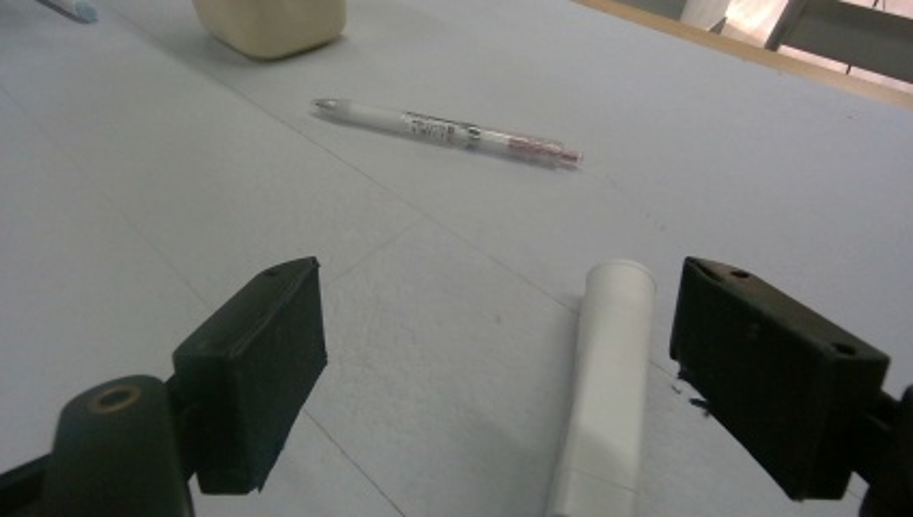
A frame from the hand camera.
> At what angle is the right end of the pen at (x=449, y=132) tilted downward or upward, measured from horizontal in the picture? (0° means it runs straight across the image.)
Downward by 11 deg.
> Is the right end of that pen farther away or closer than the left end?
Closer.
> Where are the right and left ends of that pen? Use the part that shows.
(x=581, y=158) and (x=312, y=105)
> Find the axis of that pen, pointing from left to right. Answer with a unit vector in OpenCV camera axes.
[0.97, 0.22, -0.09]
